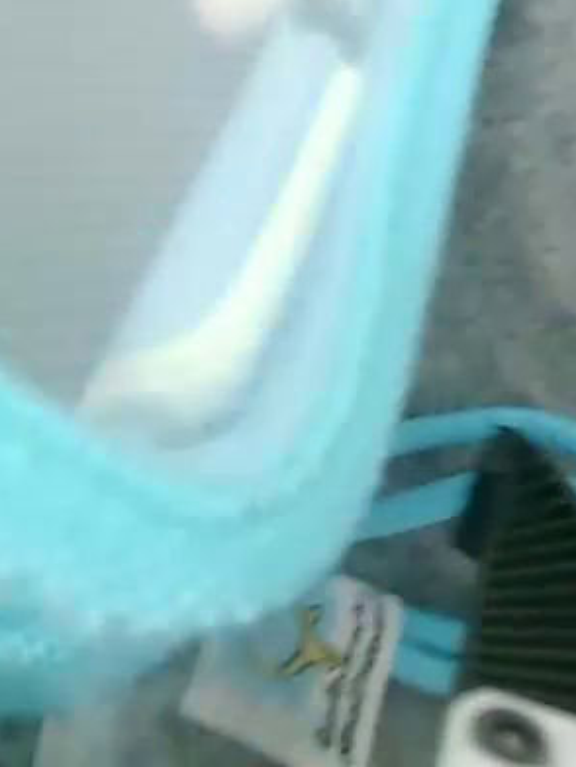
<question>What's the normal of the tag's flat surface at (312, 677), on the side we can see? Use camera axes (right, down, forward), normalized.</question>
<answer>[0.19, -0.13, -0.97]</answer>
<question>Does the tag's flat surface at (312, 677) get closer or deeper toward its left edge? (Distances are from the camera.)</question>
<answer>closer</answer>
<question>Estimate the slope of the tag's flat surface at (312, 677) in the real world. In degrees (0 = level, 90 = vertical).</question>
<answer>4 degrees</answer>
